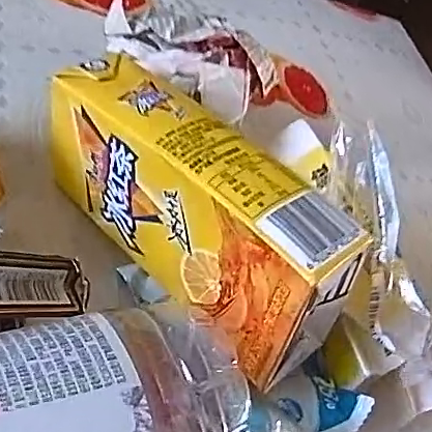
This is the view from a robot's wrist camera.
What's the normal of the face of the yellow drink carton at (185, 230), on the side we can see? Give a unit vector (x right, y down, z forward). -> (-0.68, 0.34, -0.65)
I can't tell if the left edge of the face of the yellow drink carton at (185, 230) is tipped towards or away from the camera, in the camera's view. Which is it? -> away
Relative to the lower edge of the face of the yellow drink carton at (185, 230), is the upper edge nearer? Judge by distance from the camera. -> yes
